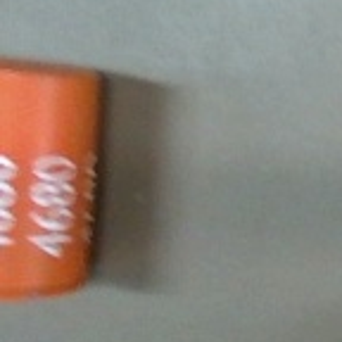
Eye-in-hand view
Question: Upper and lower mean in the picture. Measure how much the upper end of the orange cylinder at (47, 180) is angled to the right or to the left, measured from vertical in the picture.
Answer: 4 degrees right

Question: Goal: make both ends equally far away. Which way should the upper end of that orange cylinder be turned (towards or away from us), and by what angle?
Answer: turn it 9 degrees away from us

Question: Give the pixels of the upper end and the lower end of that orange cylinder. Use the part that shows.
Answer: (55, 64) and (39, 297)

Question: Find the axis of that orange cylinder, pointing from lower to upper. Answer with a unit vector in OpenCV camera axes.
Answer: (0.08, -0.99, -0.14)

